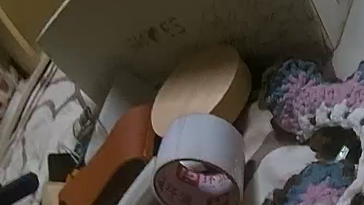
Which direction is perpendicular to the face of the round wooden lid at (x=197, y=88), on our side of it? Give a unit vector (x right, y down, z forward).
(-0.63, -0.58, -0.51)
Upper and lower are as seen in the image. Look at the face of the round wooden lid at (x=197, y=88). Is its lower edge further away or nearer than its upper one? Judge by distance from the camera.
nearer
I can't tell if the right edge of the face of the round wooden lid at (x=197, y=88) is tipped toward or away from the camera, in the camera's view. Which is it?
toward
